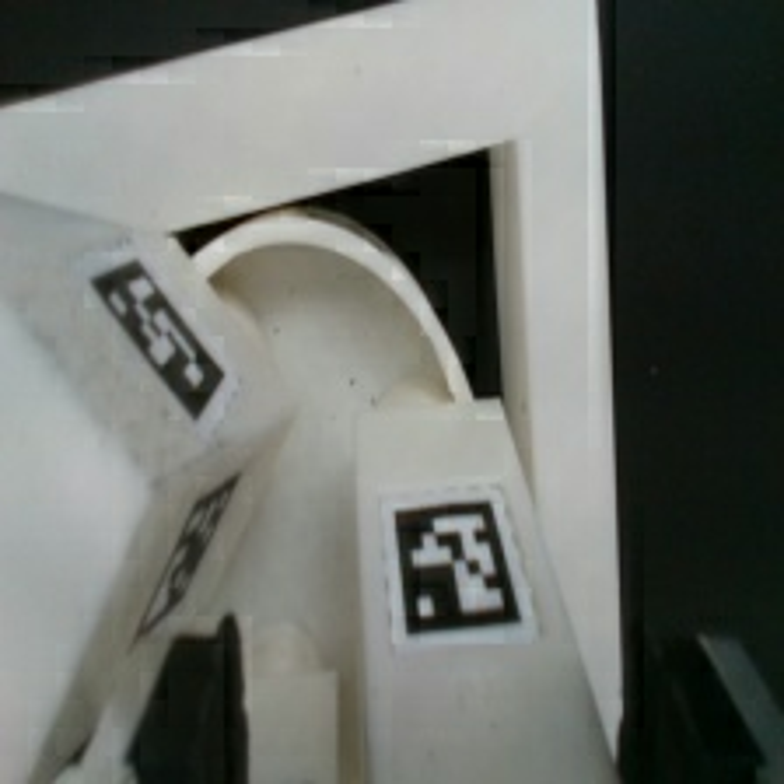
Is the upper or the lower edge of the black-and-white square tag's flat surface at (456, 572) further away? the upper edge
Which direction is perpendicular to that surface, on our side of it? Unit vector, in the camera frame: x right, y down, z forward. x=0.01, y=-0.87, z=-0.49
